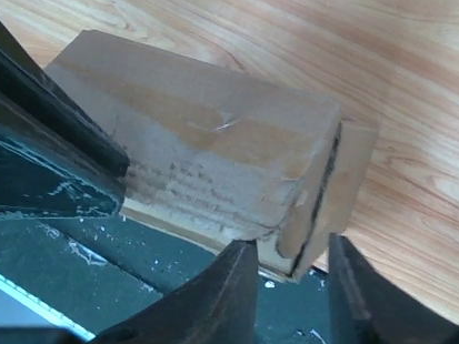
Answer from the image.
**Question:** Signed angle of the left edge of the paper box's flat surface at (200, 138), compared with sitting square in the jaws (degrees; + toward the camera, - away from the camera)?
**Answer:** -3

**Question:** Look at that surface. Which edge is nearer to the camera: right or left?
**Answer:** The right edge.

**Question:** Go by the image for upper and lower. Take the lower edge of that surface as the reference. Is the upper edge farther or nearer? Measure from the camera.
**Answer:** Farther.

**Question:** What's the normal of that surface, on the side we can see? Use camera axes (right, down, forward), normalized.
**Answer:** (-0.17, -0.52, -0.84)

